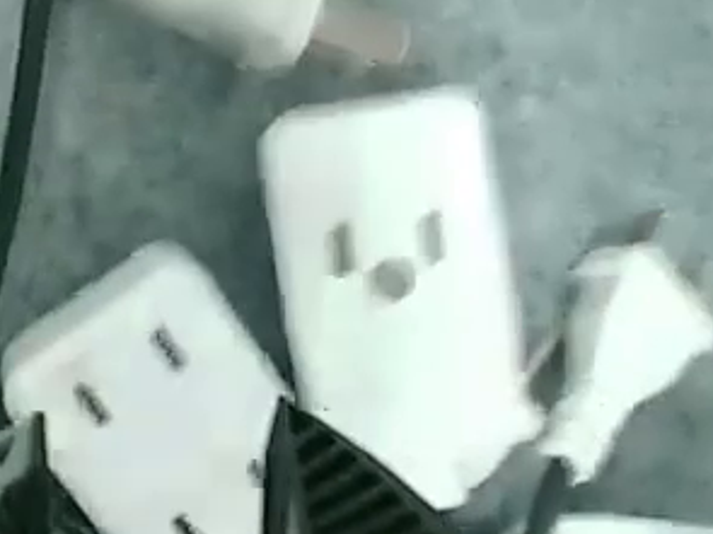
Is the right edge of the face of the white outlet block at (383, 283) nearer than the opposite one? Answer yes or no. No
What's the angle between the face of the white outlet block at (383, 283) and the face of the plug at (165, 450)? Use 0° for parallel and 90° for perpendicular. 6 degrees
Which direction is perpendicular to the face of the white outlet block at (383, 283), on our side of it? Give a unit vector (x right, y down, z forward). (0.42, -0.03, -0.91)
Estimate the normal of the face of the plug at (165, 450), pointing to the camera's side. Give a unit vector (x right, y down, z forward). (0.37, 0.07, -0.93)
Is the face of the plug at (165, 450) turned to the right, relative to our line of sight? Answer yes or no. Yes
